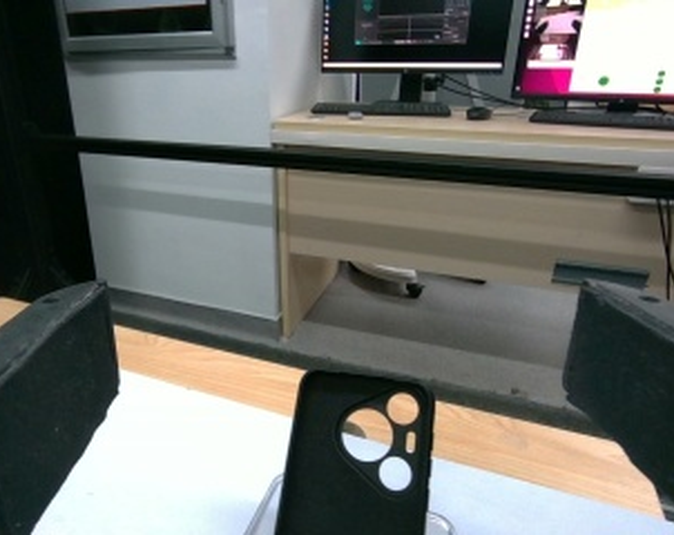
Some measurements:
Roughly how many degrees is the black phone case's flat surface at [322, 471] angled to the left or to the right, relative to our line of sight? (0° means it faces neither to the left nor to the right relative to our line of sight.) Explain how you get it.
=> Normal (right, down, forward): x=-0.13, y=-0.38, z=-0.92
Result: To the left by 9°.
